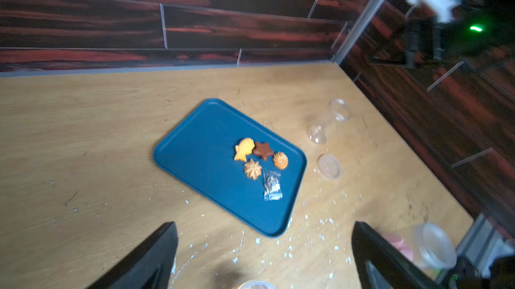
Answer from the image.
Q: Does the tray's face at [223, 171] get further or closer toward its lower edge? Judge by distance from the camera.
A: Closer.
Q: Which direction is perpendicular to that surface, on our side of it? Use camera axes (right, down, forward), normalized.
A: x=0.28, y=-0.53, z=-0.80
